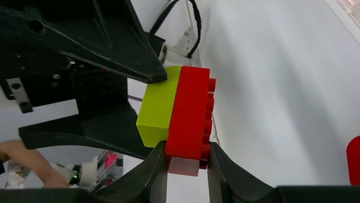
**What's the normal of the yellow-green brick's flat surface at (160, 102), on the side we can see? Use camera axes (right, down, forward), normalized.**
[-0.04, -0.51, -0.86]

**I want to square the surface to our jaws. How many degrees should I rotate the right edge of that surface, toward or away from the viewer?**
0°

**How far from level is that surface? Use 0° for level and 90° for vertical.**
54°

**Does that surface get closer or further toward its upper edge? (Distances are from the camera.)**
further

